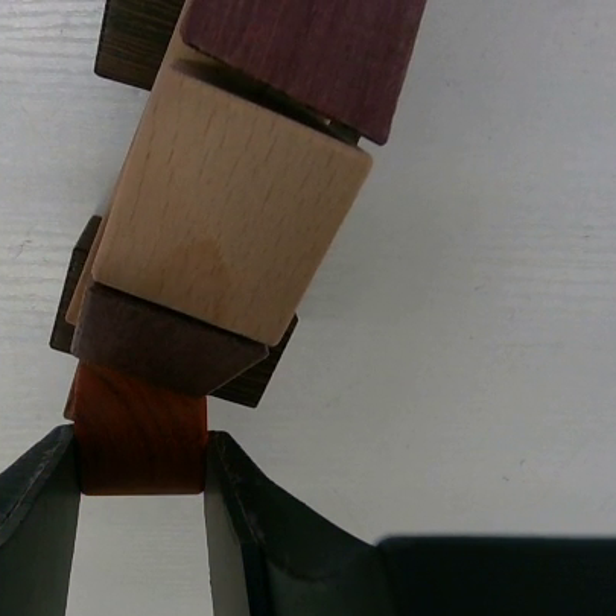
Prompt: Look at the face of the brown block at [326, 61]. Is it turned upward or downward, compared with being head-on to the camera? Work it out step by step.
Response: Normal (right, down, forward): x=0.45, y=-0.23, z=-0.86
Result: Upward.

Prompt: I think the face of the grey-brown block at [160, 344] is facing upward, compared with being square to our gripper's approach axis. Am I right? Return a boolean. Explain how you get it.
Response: Normal (right, down, forward): x=-0.17, y=0.88, z=-0.44
Fingers: x=-0.15, y=-0.70, z=0.70
Result: False

